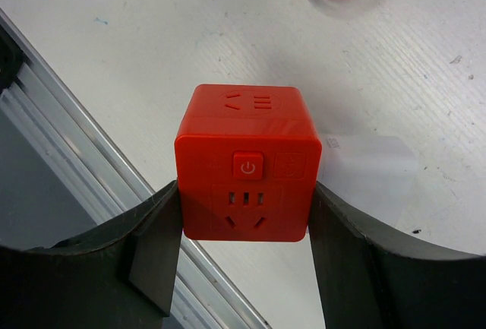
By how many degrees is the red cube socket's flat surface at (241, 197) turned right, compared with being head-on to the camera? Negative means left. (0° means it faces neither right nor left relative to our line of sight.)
-1
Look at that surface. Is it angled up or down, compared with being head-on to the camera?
down
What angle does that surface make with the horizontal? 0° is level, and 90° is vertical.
26 deg
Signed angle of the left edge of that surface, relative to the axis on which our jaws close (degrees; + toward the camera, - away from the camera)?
1
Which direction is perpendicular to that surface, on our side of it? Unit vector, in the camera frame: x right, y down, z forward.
(0.00, 0.56, -0.83)
